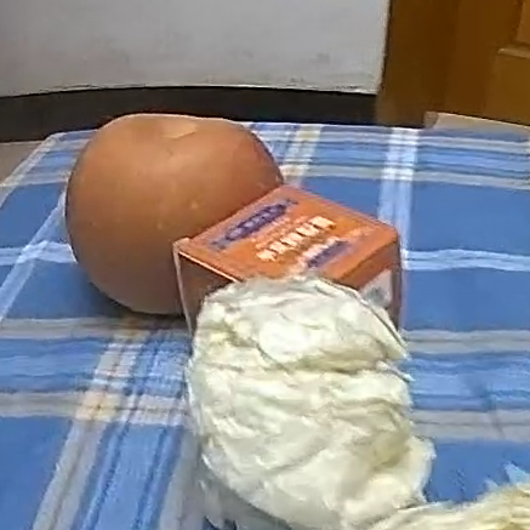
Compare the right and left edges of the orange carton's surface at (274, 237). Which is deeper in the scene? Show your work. Normal (right, down, forward): [-0.11, -0.82, -0.56]
Result: left
